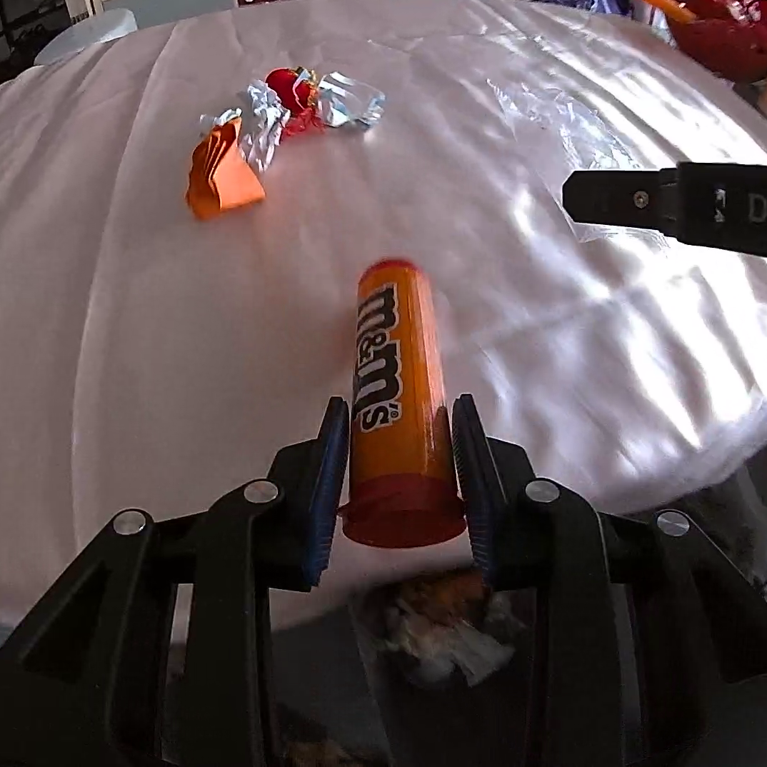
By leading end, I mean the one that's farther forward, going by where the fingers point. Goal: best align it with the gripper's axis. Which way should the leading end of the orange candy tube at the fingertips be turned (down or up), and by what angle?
turn it down by 24°

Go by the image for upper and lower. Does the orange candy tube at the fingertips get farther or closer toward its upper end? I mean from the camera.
farther

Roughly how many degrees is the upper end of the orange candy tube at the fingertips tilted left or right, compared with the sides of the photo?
left by 3°

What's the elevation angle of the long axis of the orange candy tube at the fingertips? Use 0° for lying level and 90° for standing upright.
16°

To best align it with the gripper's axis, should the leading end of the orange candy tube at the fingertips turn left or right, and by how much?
turn it right by 3°

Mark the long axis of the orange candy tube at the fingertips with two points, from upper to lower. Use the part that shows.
<392, 259> and <409, 547>

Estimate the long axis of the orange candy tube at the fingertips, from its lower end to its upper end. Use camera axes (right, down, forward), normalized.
x=-0.02, y=-0.77, z=0.64

